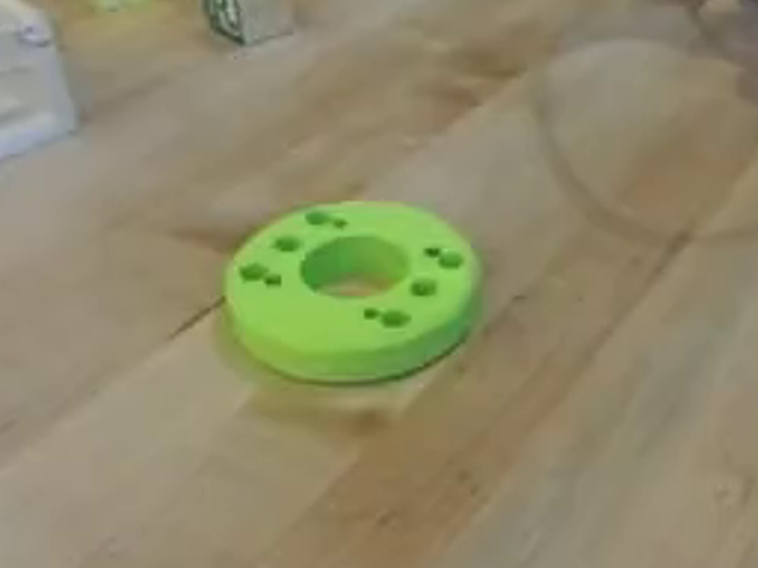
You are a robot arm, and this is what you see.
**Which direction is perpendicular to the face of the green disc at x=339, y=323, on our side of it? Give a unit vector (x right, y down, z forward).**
x=-0.07, y=-0.77, z=-0.63

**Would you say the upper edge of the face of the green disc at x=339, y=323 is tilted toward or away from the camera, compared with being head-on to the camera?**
away

